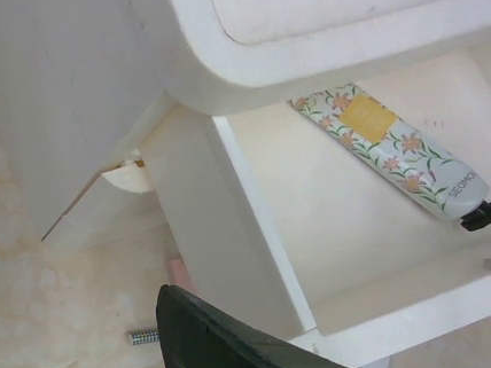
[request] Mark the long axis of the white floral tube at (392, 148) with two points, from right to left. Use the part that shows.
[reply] (490, 223) and (308, 82)
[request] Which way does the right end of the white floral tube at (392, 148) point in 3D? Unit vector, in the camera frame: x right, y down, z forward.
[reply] (0.73, 0.69, 0.03)
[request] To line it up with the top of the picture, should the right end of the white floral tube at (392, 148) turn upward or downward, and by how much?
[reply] Turn it upward by 38 degrees
